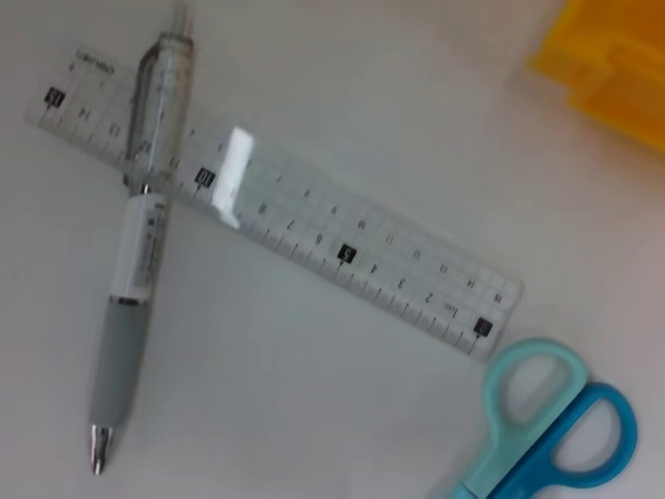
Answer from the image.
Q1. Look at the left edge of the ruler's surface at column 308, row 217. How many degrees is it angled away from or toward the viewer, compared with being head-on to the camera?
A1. Away by 3 deg

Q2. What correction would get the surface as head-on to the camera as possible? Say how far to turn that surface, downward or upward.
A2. Turn it down by 5 deg

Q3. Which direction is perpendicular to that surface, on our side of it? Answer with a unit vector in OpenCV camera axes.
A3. x=-0.01, y=-0.03, z=-1.00

